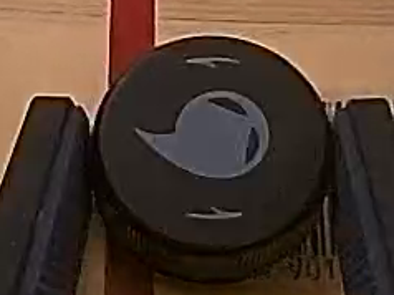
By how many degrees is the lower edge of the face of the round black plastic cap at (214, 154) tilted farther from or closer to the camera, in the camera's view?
17 deg closer to the camera.
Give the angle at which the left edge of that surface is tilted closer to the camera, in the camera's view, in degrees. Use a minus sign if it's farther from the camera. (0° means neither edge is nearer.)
1
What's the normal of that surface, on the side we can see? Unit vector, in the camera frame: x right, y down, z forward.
[0.01, -0.30, -0.95]
